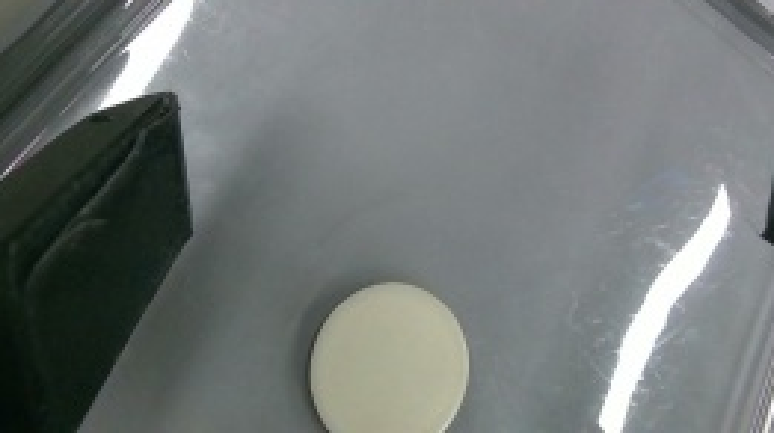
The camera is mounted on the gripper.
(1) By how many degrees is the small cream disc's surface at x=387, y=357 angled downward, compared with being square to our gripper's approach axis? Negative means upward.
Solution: -34
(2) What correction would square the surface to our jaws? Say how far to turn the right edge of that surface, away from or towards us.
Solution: Turn it towards us by 19°.
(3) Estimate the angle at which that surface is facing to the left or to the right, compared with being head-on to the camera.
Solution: Right by 17°.
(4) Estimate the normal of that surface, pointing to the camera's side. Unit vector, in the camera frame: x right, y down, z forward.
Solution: [0.28, -0.07, -0.96]
